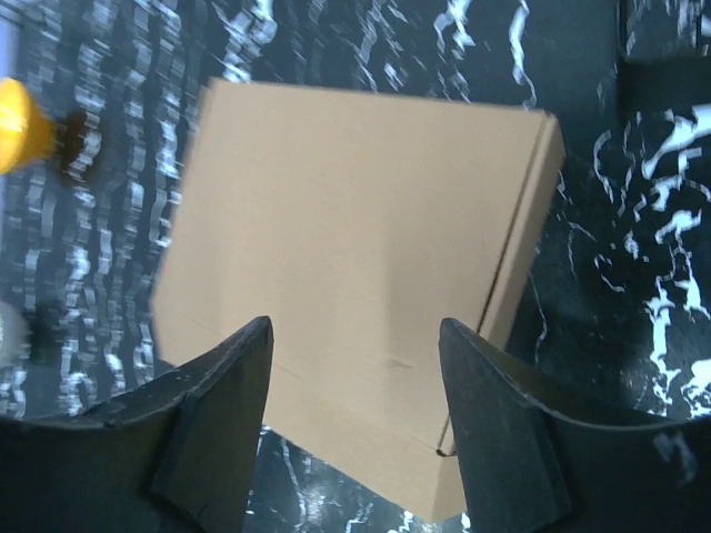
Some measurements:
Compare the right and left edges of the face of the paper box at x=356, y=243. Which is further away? Left
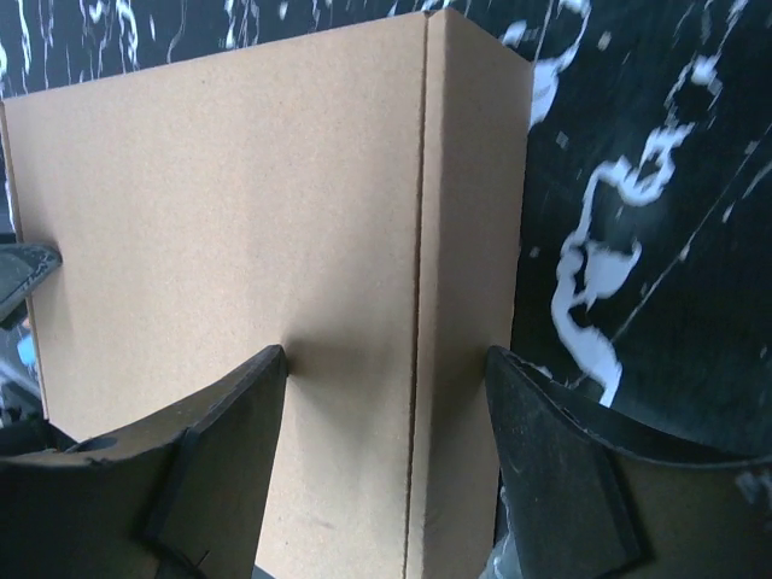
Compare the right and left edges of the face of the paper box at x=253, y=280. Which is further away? Left
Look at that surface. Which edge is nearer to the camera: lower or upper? Upper
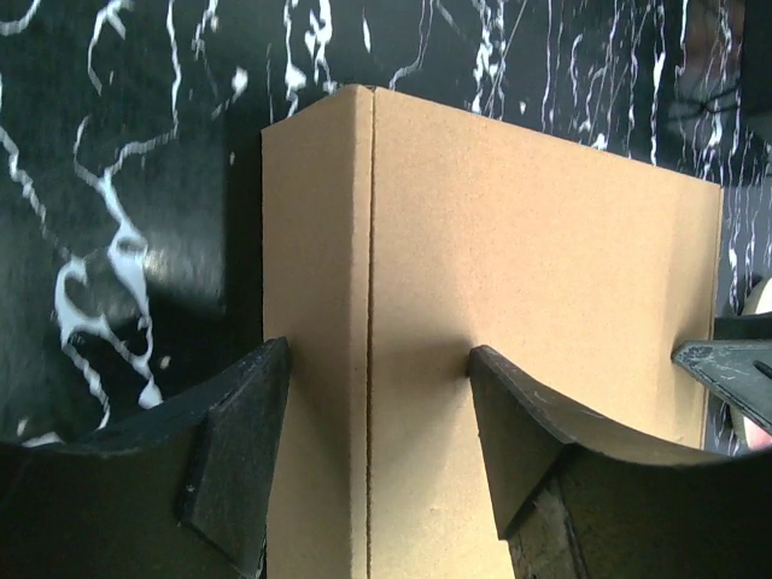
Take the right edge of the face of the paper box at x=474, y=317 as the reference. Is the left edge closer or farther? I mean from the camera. Closer
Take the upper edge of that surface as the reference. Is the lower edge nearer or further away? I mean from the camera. Further away
